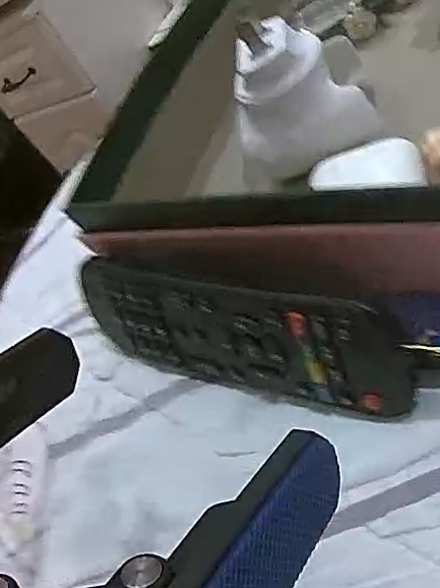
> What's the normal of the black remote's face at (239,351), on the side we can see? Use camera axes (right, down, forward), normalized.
x=-0.60, y=0.56, z=-0.57
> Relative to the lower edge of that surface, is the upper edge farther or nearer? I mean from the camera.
Nearer
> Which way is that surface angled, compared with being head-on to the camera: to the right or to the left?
To the left
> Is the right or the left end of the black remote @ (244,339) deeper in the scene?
The left end
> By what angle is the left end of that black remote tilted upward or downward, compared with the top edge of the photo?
14° upward
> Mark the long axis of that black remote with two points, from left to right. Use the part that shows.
(76,292) and (418,378)
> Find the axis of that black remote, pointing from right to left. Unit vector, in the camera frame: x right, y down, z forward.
x=-0.75, y=-0.15, z=0.65
